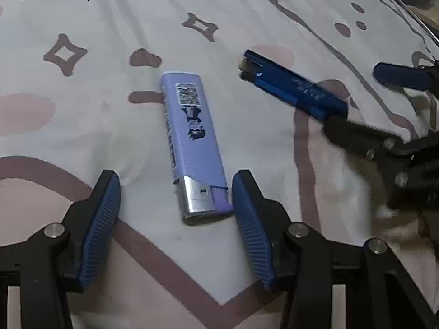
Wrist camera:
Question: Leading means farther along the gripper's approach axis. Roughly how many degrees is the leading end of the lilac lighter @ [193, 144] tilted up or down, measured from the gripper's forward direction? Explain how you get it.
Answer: Ends: upper [178, 70]; lower [208, 218]
Axis, lower to upper (right, down, forward): [-0.22, -0.92, 0.31]
Fingers: [-0.16, -0.45, 0.88]
Result: up by 43°

